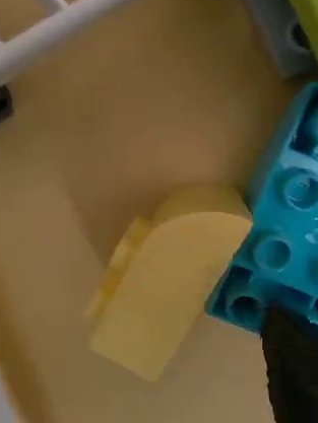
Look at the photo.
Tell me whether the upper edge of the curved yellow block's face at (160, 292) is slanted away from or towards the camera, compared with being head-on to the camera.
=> towards
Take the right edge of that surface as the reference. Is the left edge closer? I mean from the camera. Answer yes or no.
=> no
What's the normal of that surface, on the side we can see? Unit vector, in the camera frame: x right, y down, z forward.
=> [-0.14, 0.27, -0.95]
